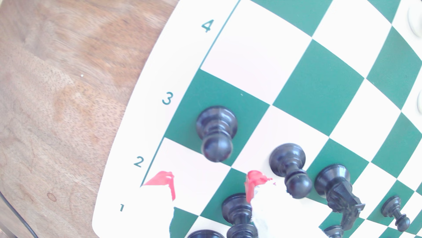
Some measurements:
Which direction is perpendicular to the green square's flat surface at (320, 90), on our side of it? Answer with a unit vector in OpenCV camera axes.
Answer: [0.00, 0.36, -0.93]
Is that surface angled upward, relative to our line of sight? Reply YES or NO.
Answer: NO
